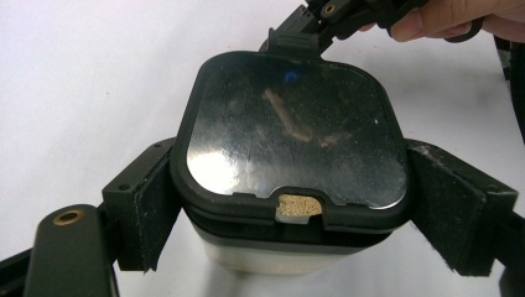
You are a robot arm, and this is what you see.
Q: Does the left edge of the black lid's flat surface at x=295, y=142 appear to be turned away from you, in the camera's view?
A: Nope.
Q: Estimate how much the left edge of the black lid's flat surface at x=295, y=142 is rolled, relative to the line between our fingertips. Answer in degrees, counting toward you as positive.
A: 5
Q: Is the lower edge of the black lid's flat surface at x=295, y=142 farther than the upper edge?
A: Nope.
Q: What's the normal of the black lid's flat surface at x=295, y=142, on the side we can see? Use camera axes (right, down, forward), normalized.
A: (0.09, -0.51, -0.86)
